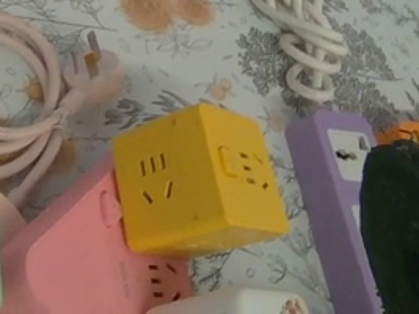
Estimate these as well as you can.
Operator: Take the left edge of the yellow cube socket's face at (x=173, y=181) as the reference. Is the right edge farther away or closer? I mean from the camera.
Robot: Closer
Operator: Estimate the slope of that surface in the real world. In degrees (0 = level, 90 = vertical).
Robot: 68 degrees
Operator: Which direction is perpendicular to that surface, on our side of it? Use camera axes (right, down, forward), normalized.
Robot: (-0.55, -0.13, -0.83)
